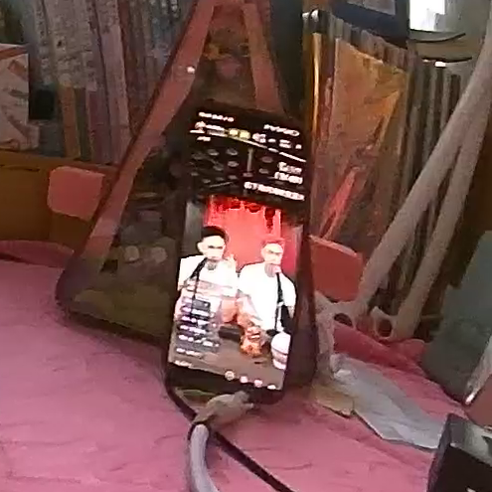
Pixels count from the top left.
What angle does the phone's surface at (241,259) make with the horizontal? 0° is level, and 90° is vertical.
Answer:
71 degrees
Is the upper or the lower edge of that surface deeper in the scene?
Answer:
upper
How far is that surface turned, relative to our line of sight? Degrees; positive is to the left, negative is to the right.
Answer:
-4
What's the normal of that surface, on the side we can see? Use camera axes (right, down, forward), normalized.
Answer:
[0.07, -0.17, -0.98]
